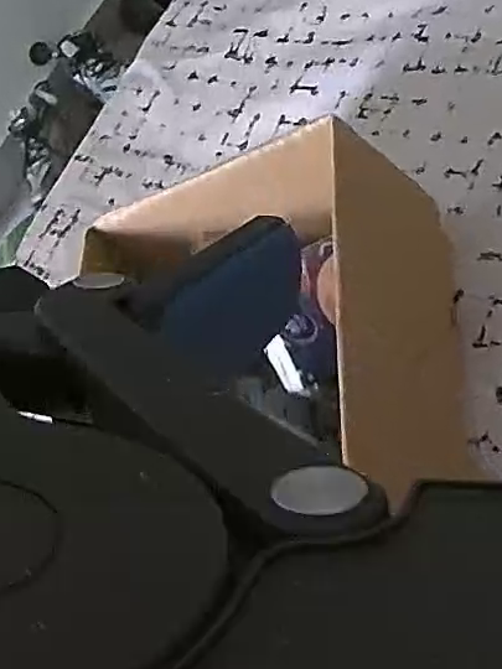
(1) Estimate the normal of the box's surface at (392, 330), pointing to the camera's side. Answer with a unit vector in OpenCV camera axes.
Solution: x=0.75, y=-0.34, z=-0.57
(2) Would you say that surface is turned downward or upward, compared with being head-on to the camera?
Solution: Upward.
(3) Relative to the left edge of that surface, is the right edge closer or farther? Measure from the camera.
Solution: Farther.
